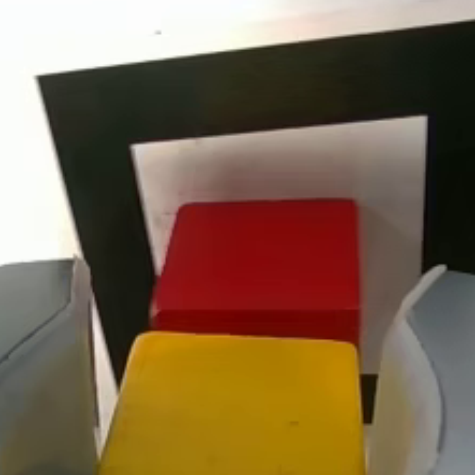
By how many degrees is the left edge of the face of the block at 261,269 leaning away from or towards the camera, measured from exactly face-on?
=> 3° away from the camera
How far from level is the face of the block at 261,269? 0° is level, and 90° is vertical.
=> 90°
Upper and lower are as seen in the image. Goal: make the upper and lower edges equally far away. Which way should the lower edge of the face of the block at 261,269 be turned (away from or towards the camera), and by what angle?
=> turn it 55° away from the camera
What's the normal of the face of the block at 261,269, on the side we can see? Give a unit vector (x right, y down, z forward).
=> x=-0.05, y=-0.84, z=-0.54
